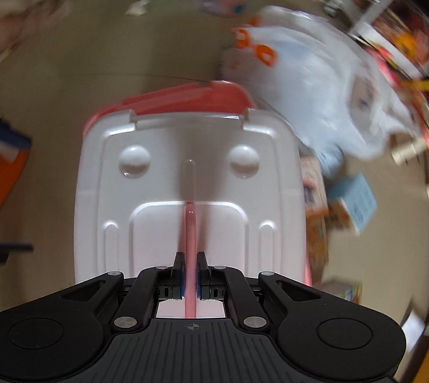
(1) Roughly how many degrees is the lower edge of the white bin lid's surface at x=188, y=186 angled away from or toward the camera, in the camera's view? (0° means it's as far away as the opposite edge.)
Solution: toward the camera by 12°
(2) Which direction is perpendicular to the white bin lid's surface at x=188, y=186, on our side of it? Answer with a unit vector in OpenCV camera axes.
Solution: x=0.08, y=-0.18, z=-0.98
